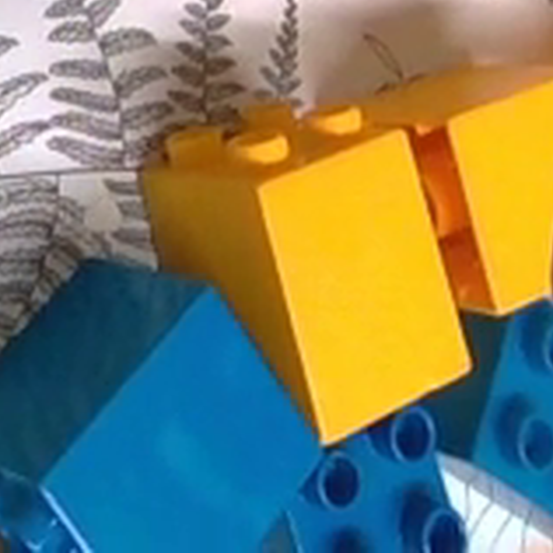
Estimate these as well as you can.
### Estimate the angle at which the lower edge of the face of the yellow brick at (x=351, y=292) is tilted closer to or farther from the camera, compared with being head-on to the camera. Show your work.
Normal (right, down, forward): x=0.62, y=0.09, z=-0.78
Result: 7° farther from the camera.

